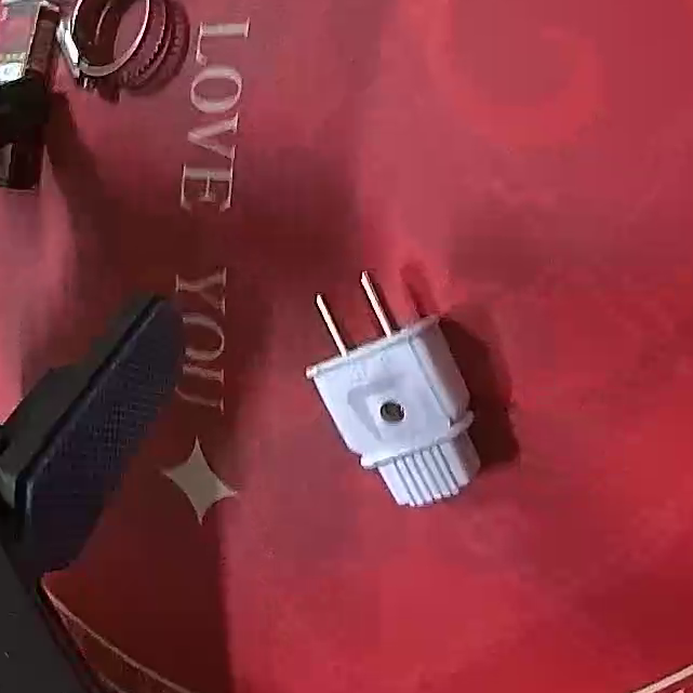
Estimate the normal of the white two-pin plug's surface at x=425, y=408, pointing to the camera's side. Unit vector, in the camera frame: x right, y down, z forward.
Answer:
x=-0.35, y=0.22, z=-0.91
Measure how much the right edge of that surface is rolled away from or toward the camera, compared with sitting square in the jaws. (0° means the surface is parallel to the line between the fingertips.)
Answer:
11° toward the camera.
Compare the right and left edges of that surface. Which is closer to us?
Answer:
The right edge.
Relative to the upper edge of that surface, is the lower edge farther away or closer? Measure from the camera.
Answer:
Farther away.
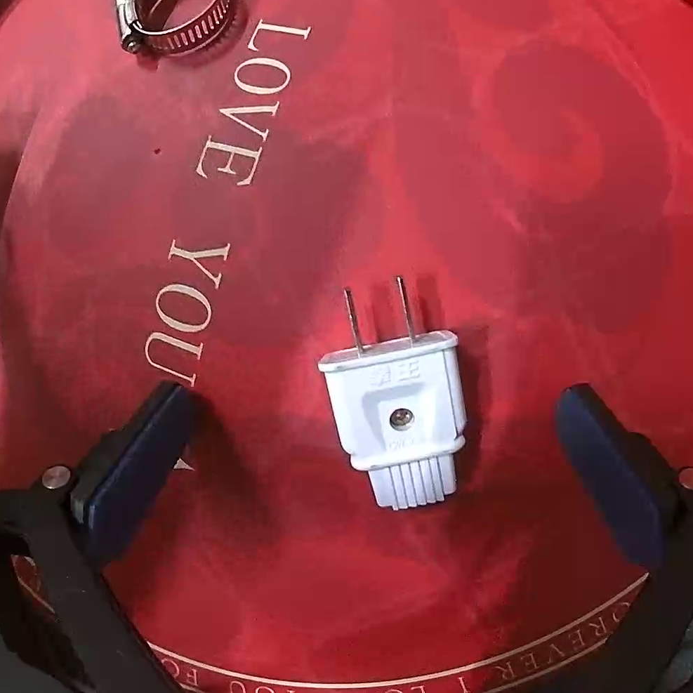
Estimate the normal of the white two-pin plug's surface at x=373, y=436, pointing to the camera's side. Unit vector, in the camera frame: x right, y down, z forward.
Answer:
x=-0.05, y=0.18, z=-0.98
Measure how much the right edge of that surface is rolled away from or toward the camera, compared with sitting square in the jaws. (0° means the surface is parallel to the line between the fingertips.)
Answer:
1° away from the camera.
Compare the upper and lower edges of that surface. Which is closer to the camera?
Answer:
The upper edge.
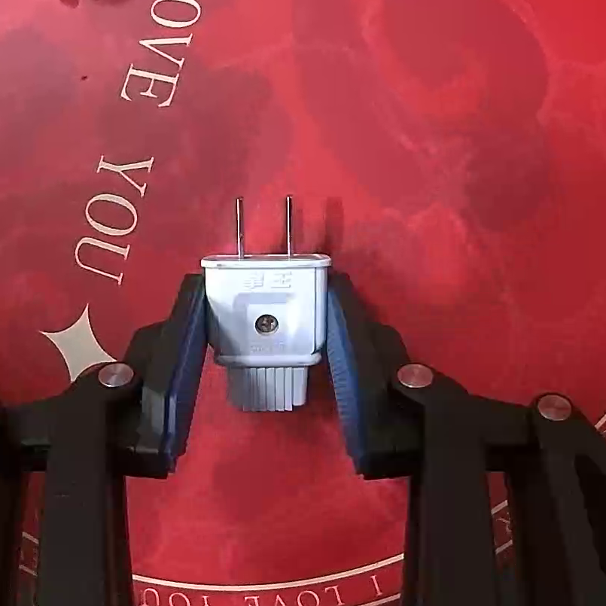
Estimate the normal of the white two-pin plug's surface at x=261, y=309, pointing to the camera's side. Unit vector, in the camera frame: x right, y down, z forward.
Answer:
x=0.03, y=0.14, z=-0.99
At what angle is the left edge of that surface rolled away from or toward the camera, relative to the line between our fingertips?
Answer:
3° away from the camera.
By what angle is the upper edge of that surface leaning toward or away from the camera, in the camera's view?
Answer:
9° toward the camera.
